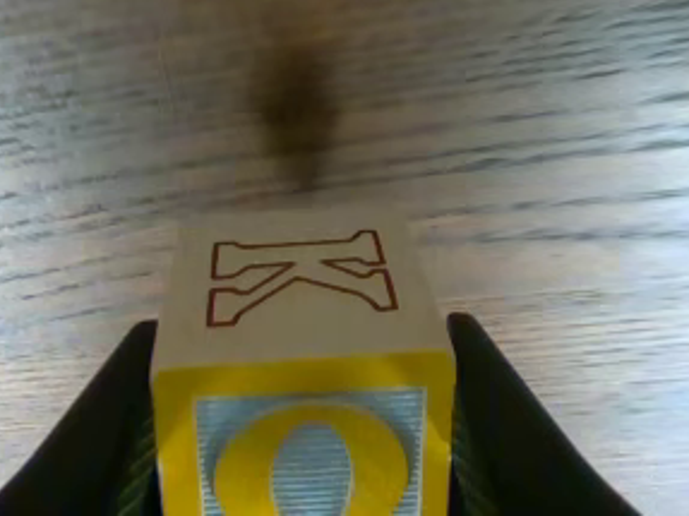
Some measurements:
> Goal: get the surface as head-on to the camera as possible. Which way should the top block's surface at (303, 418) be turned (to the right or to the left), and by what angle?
turn it 3 degrees left
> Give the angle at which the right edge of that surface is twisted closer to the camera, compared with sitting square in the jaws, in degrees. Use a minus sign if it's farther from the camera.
-3
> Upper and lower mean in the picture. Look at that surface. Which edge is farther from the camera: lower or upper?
lower
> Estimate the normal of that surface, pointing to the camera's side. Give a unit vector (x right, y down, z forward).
x=0.08, y=0.50, z=-0.86
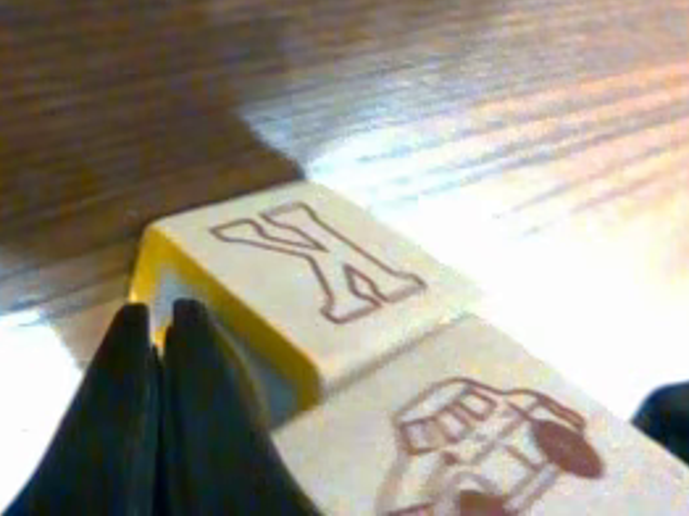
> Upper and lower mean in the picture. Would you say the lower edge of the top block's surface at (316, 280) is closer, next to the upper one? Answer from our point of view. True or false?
true
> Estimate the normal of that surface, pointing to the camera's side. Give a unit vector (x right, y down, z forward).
x=0.30, y=-0.77, z=-0.56
